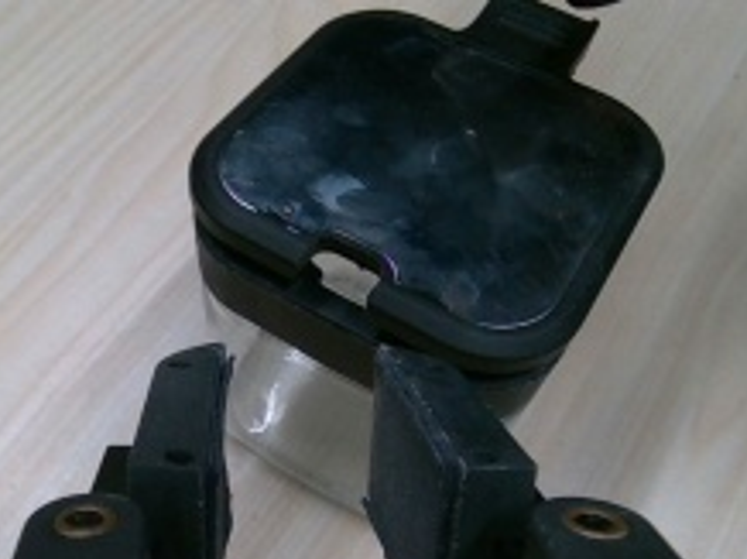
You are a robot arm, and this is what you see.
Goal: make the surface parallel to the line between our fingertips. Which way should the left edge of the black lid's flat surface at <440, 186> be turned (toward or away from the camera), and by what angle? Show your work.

Normal (right, down, forward): [0.17, -0.61, -0.77]
Line between the fingertips: [0.99, 0.01, 0.16]
Result: Turn it 2° away from the camera.

